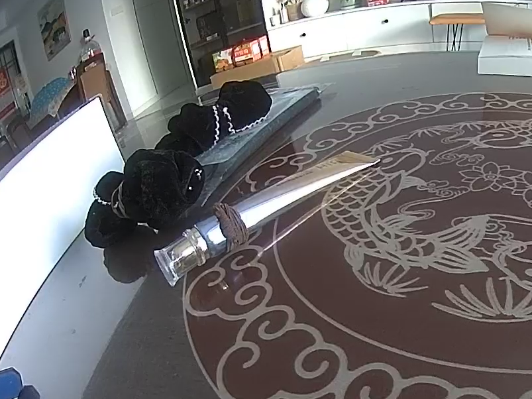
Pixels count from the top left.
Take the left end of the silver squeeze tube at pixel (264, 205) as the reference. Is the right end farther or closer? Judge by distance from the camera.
Farther
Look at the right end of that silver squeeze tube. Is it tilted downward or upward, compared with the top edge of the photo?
Up
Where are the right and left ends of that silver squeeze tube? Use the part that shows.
(375, 152) and (160, 270)
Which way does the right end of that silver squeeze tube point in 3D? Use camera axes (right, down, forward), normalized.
x=0.81, y=-0.40, z=0.43
